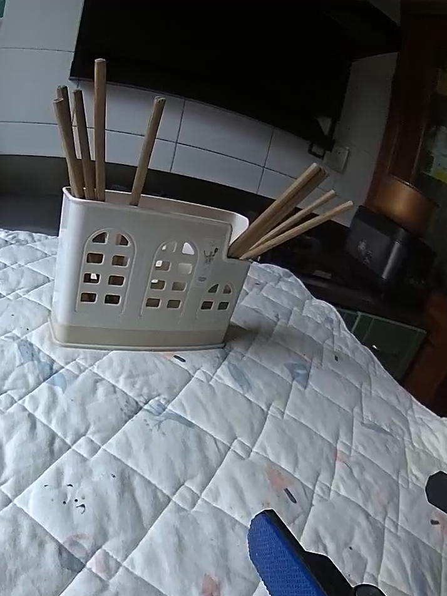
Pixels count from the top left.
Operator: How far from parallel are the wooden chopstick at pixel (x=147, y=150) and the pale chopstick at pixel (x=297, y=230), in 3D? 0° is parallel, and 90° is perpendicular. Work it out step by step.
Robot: Ends: upper (x=161, y=96); lower (x=132, y=205)
Axis, lower to upper (right, down, forward): x=0.39, y=-0.69, z=-0.61
Other ends: right (x=353, y=203); left (x=241, y=259)
Other axis, left to right: x=0.83, y=-0.42, z=-0.36
Result: 33°
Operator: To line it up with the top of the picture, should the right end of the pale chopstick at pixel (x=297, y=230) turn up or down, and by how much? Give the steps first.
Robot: Ends: right (x=353, y=203); left (x=241, y=259)
Result: turn it 26° down
